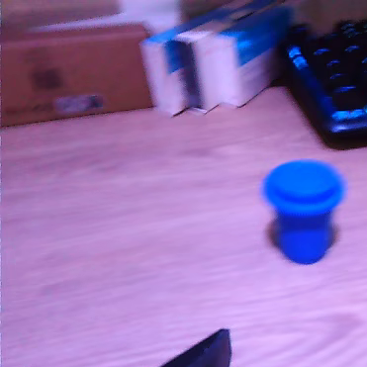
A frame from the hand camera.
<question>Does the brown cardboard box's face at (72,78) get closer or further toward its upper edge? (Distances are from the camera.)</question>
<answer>Closer</answer>
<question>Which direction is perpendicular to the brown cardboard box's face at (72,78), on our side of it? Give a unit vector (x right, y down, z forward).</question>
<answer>[0.15, 0.52, -0.84]</answer>
